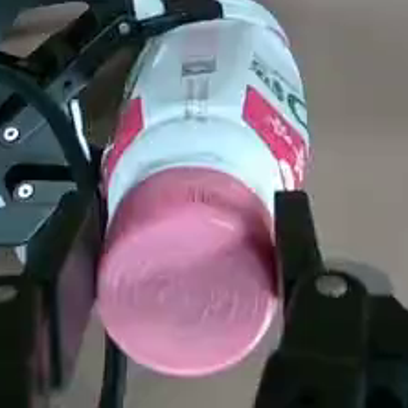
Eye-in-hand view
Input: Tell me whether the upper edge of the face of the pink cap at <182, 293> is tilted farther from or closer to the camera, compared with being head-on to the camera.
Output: Closer.
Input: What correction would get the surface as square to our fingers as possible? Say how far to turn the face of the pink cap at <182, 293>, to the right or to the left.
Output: 0 deg.
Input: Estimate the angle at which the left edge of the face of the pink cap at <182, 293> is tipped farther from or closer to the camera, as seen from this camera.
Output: Farther by 4 deg.
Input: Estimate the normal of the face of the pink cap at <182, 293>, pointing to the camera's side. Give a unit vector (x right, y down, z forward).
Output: [-0.03, 0.21, -0.98]
